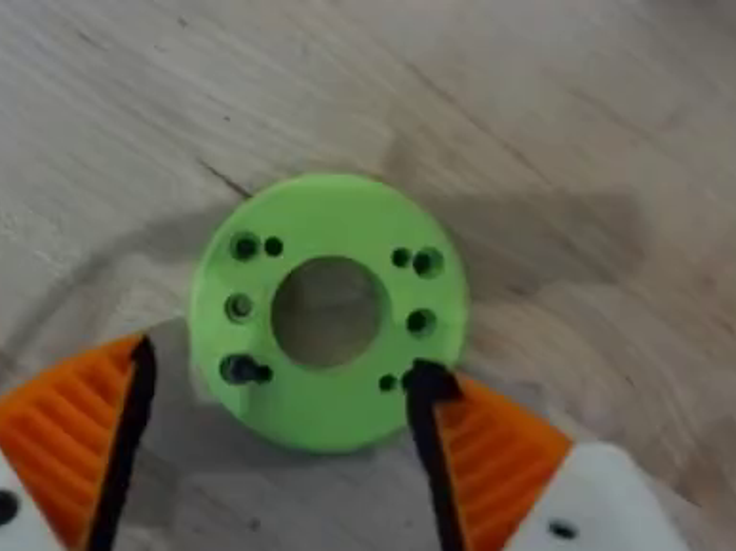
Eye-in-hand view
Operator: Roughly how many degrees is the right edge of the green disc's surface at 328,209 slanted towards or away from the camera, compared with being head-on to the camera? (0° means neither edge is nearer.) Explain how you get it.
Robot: Normal (right, down, forward): x=0.16, y=0.01, z=-0.99
Result: Away from the camera by 6 degrees
